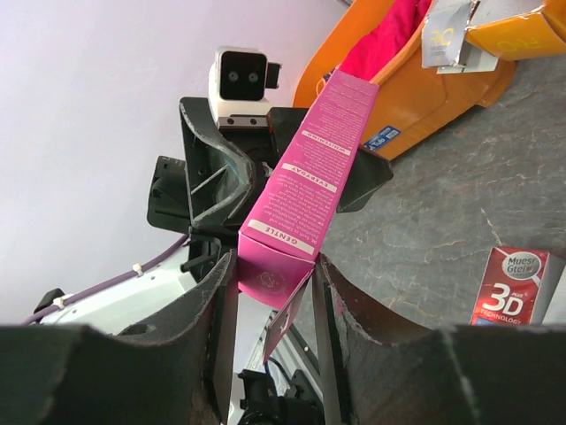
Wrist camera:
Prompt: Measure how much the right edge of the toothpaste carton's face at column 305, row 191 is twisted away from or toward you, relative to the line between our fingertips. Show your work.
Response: Normal (right, down, forward): (0.14, -0.58, -0.80)
Line between the fingertips: (1.00, -0.01, 0.01)
Result: 8 deg away

